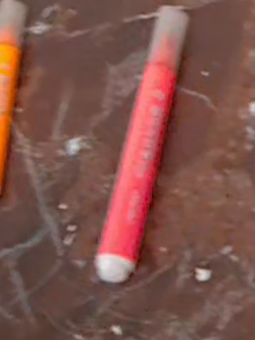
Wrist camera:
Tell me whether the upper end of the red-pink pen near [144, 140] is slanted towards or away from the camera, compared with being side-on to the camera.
away
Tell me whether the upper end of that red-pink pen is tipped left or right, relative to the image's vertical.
right
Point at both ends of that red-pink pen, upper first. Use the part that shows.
[174, 8] and [111, 283]
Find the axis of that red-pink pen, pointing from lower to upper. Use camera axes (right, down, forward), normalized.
[0.19, -0.84, 0.50]
